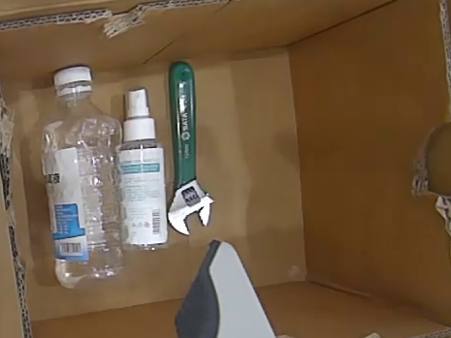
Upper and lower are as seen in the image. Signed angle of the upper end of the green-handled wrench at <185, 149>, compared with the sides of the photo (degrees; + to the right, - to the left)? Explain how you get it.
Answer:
Ends: upper <178, 62>; lower <191, 233>
Result: -4
